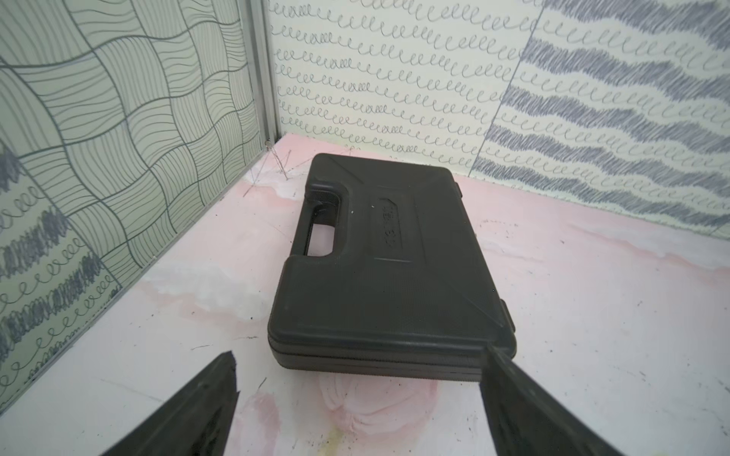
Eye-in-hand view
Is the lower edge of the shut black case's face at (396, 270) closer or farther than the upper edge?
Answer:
Closer.
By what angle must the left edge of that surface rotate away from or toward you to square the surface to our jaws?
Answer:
Turn it 7° away from me.
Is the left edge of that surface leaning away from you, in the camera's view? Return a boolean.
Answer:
False
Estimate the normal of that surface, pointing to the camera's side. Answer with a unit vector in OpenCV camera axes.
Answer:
[0.13, -0.70, -0.71]
